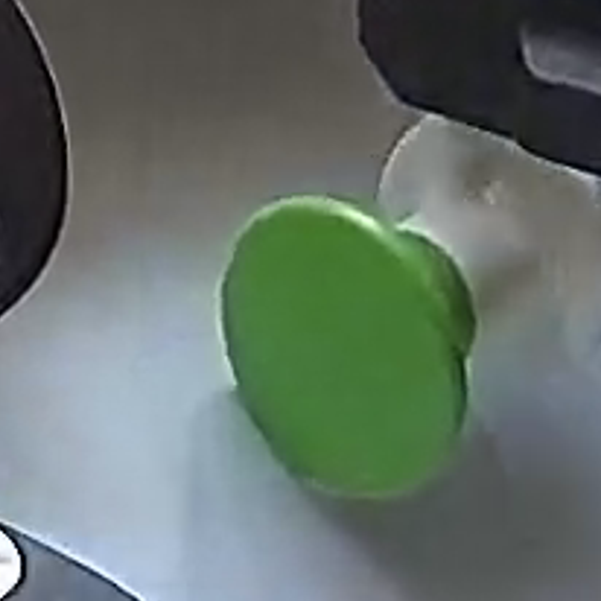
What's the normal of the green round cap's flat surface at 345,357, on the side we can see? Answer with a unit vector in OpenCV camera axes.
(-0.54, 0.43, -0.72)

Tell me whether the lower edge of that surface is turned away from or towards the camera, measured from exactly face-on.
Away

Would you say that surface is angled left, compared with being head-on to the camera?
Yes

